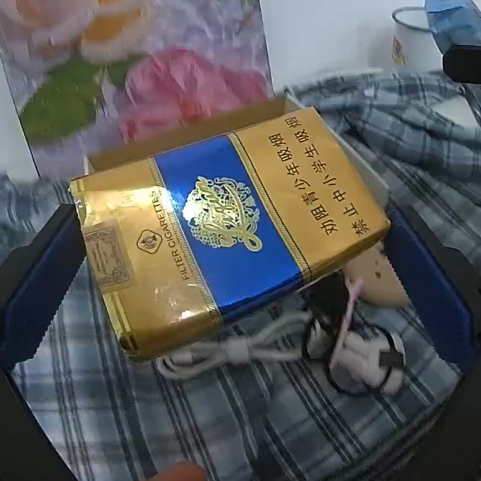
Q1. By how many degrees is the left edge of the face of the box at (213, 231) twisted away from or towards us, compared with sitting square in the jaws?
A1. Towards us by 5 deg.

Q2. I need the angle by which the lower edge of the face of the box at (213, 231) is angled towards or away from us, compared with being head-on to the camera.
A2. Towards us by 18 deg.

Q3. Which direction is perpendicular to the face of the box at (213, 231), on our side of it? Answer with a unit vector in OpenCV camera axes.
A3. (0.11, -0.28, -0.95)

